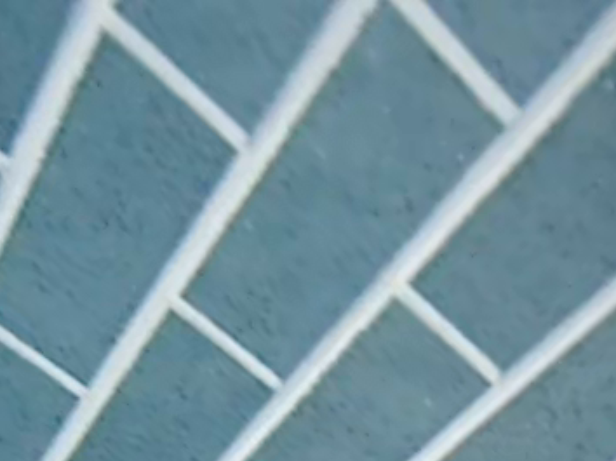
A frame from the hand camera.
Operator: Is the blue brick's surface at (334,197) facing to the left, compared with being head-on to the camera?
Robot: Yep
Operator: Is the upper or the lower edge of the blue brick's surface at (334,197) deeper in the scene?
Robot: The lower edge
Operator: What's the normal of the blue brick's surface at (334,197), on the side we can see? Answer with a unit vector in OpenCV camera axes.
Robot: [-0.32, 0.63, -0.71]
